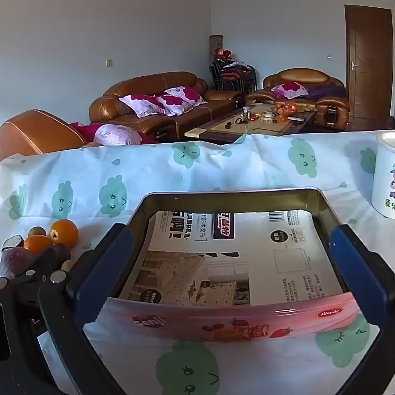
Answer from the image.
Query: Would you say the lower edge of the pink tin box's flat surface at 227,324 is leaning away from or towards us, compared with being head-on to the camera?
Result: away from us
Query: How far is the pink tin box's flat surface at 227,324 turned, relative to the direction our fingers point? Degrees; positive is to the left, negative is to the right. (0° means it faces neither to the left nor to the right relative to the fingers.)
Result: 0
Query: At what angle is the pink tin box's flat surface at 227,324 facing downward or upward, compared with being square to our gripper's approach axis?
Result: downward by 4°
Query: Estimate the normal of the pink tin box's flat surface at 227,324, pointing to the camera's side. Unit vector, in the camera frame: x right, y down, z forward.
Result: x=-0.13, y=0.47, z=-0.87
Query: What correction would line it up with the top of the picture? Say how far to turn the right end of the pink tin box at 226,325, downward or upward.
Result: turn it downward by 1°
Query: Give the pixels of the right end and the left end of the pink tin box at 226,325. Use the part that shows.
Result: 358,307 and 95,310
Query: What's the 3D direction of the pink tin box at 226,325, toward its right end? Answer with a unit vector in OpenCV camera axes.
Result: x=0.99, y=-0.03, z=-0.16
